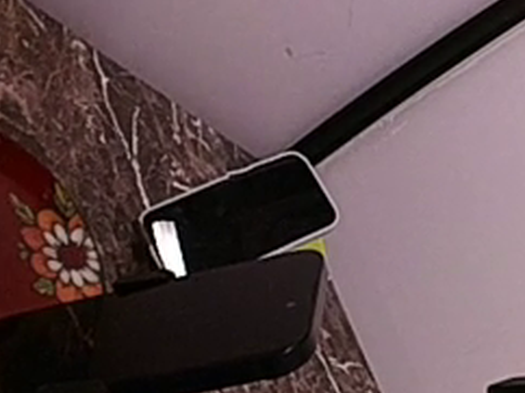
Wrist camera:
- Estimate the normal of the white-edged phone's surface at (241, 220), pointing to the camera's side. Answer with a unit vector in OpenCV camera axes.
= x=0.16, y=-0.48, z=-0.87
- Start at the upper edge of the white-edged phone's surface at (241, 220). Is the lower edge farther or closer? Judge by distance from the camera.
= closer
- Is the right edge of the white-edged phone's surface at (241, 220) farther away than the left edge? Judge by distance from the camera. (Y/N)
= Y
